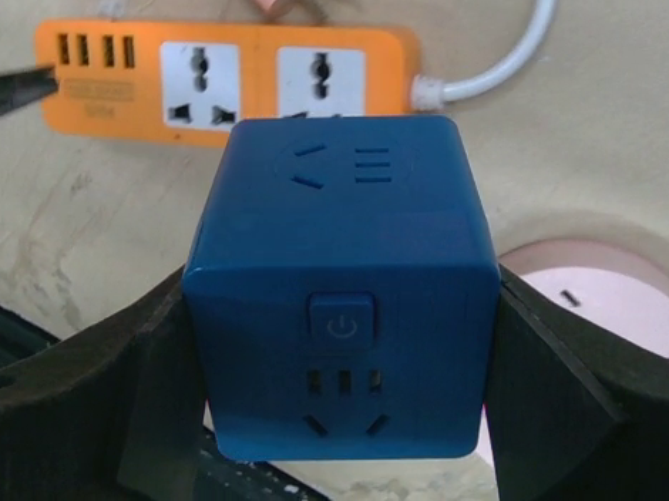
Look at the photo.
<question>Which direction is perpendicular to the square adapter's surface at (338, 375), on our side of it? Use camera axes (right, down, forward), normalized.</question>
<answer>x=-0.04, y=0.55, z=-0.84</answer>
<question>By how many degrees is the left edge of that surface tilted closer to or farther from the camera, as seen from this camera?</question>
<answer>farther by 2°</answer>
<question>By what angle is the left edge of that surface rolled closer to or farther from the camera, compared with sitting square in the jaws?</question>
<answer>farther by 1°</answer>
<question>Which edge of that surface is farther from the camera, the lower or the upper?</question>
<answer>lower</answer>
